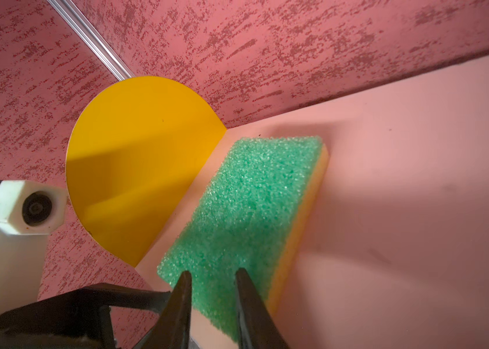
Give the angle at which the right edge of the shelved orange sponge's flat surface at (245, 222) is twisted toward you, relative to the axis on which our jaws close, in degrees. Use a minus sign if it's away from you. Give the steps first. Normal (right, down, forward): [-0.42, -0.60, -0.68]
Line between the fingertips: [0.98, -0.01, 0.18]
Result: 32
